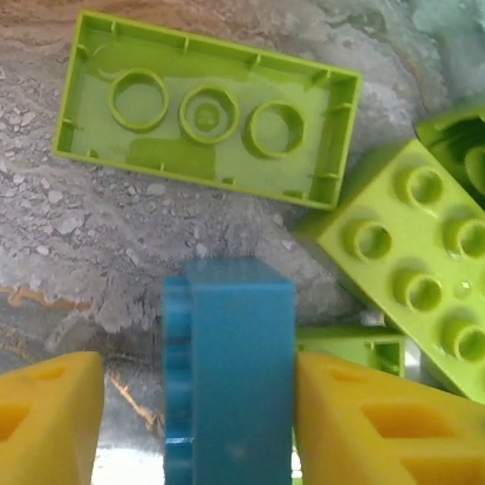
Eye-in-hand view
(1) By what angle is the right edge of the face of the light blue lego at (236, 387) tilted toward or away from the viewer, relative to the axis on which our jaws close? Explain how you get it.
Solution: Normal (right, down, forward): (0.15, 0.11, -0.98)
Line between the fingertips: (1.00, -0.01, 0.10)
Result: 3 degrees away
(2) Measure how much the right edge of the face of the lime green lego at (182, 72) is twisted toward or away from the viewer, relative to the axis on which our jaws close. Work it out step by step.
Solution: Normal (right, down, forward): (0.18, 0.21, -0.96)
Line between the fingertips: (1.00, -0.01, 0.10)
Result: 5 degrees away
